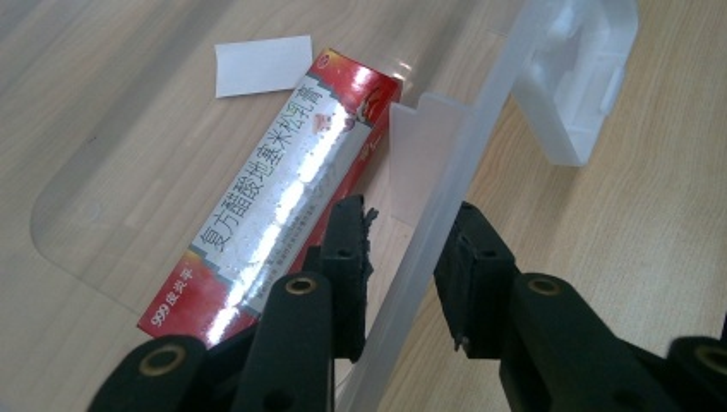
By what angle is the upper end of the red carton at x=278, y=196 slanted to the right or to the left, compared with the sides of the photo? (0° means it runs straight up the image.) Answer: 35 degrees to the right
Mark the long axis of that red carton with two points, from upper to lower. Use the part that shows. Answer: x=375, y=59 and x=172, y=347
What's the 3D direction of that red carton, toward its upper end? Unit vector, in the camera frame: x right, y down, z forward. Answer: x=0.54, y=-0.82, z=0.19
